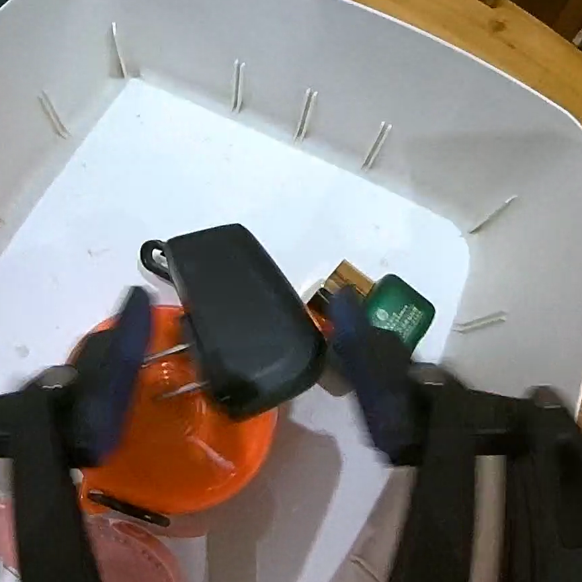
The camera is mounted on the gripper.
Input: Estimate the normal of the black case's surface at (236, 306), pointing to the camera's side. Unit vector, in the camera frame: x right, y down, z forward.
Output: x=0.08, y=-0.51, z=-0.86
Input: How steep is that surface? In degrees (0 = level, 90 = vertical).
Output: 17 degrees.
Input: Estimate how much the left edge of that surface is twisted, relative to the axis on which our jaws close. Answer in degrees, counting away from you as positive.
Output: 1
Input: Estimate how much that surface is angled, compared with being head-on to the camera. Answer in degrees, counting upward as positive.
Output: 29
